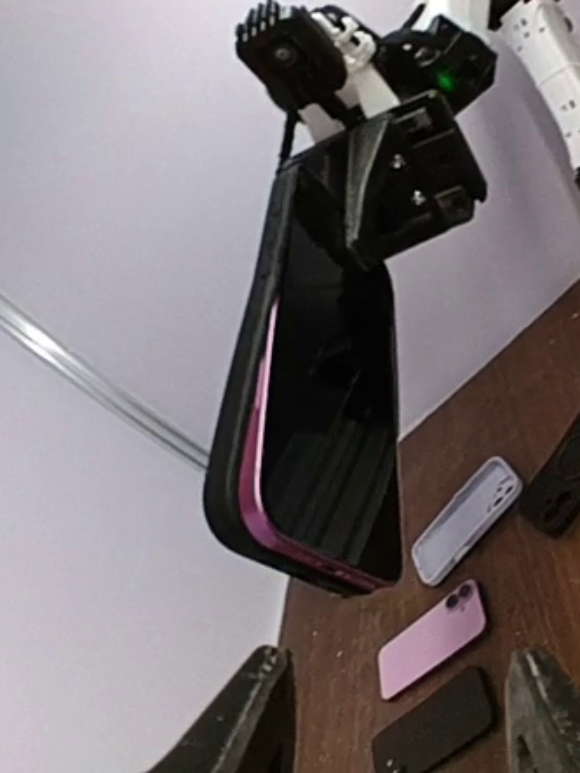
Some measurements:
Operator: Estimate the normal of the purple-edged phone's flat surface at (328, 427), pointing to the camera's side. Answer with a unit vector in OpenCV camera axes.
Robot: (0.77, -0.31, -0.56)
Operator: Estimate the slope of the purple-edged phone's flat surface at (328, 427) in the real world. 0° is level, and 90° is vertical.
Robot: 71°
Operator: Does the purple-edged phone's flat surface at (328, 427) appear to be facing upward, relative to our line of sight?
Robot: Yes
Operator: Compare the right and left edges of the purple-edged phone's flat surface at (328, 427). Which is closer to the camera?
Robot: The left edge
